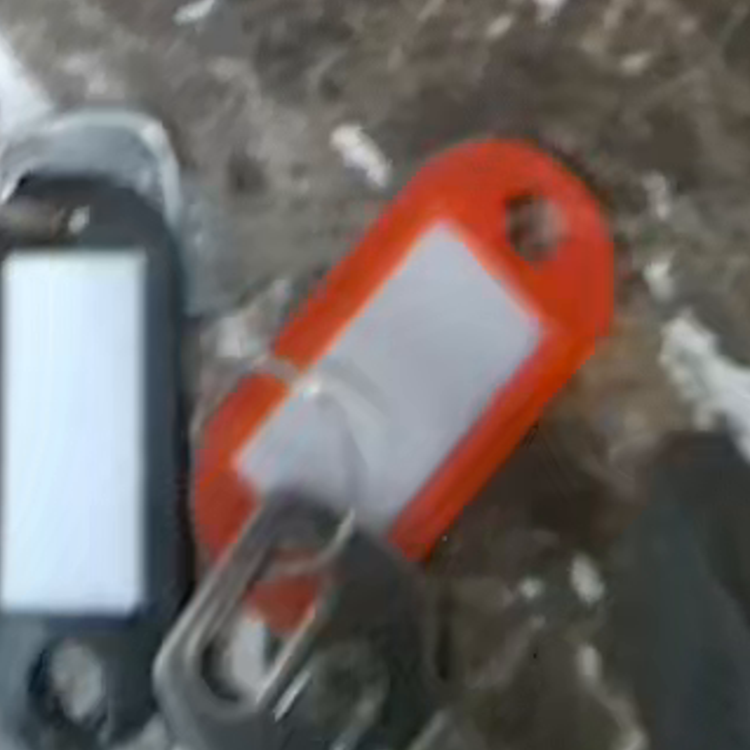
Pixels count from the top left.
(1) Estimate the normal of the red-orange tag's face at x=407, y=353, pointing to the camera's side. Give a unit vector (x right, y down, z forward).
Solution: (-0.01, 0.11, -0.99)
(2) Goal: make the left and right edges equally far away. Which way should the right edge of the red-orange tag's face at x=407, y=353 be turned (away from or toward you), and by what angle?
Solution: 0°
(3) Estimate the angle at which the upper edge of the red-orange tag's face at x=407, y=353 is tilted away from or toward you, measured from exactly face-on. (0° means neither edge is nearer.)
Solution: toward by 5°
